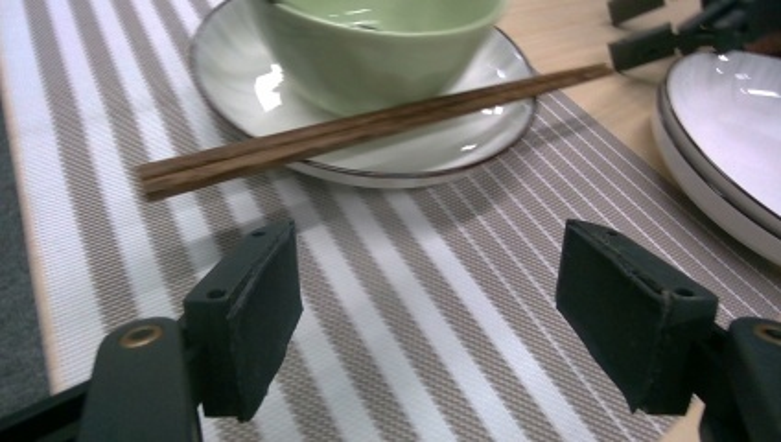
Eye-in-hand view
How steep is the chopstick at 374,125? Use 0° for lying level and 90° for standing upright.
2°
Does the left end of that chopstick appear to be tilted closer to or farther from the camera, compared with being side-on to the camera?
closer
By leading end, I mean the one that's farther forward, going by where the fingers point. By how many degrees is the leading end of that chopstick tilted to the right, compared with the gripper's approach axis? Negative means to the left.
60
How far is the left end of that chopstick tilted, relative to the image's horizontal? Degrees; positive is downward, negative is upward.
14
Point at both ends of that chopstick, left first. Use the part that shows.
141,184 and 612,66
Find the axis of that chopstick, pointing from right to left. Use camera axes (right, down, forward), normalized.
(-0.85, 0.32, -0.42)
